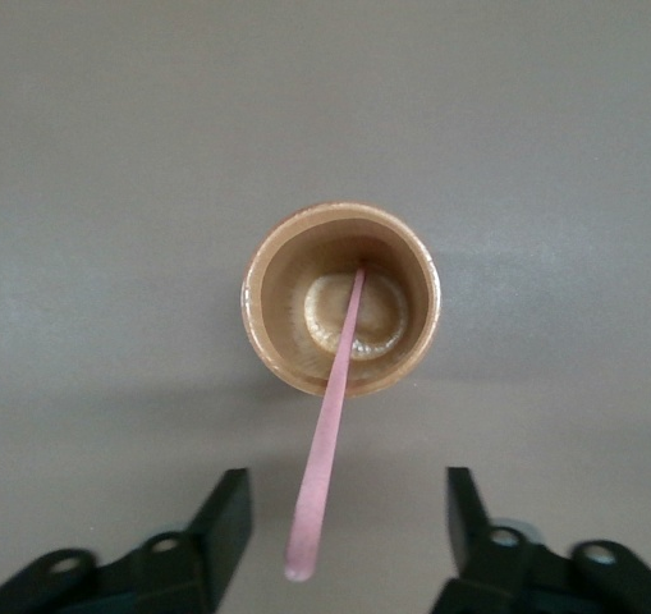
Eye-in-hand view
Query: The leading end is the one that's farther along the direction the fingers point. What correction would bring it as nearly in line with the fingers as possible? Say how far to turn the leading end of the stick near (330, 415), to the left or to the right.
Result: Turn it 2 degrees left
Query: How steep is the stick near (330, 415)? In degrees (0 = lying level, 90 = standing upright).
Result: 67 degrees
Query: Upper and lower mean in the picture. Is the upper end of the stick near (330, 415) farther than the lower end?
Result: Yes
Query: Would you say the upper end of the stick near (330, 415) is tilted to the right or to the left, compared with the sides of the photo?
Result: Right
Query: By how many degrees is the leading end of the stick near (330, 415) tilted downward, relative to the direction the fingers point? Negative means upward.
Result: -14
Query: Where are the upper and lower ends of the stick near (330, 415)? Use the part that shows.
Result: (361, 269) and (295, 581)
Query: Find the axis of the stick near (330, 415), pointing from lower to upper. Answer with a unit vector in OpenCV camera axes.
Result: x=0.13, y=-0.35, z=0.93
